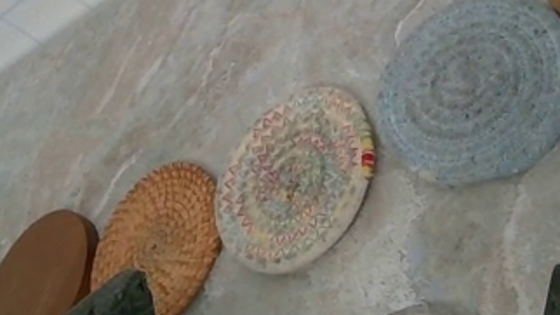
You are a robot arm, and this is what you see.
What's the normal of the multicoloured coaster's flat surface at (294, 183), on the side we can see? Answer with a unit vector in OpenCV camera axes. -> (-0.61, -0.43, -0.67)
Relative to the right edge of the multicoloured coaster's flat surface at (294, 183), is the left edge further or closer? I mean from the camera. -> Further.
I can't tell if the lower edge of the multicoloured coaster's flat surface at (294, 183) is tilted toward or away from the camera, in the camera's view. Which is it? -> Toward.
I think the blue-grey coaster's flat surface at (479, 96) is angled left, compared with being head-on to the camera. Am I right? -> Yes.
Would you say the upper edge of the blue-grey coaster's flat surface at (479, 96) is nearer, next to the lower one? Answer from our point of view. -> No.
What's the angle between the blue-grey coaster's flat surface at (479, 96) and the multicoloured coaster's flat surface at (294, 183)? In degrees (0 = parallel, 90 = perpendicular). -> 1 degree.
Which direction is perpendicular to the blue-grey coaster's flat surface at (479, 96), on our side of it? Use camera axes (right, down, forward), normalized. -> (-0.62, -0.41, -0.67)
